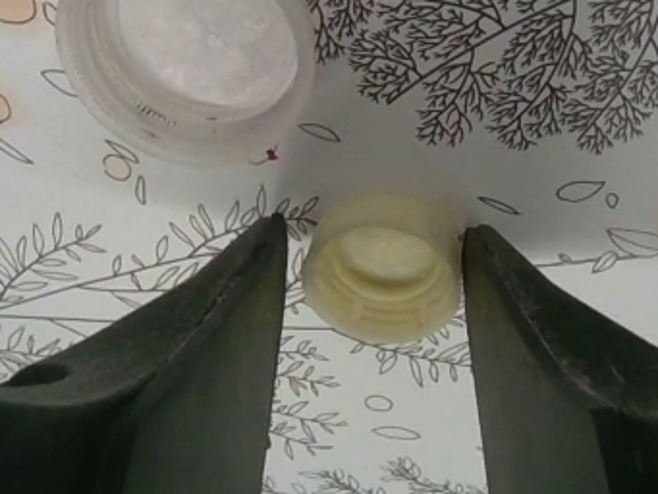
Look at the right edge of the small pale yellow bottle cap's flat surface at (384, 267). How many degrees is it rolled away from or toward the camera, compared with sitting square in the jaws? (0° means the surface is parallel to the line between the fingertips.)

4° toward

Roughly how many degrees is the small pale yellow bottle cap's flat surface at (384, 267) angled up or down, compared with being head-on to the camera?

23° down

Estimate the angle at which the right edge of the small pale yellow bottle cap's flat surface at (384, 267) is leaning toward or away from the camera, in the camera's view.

5° toward

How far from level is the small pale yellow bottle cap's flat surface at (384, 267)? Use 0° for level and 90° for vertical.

18°

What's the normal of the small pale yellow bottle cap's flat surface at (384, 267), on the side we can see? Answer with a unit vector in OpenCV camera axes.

[-0.15, 0.37, -0.92]

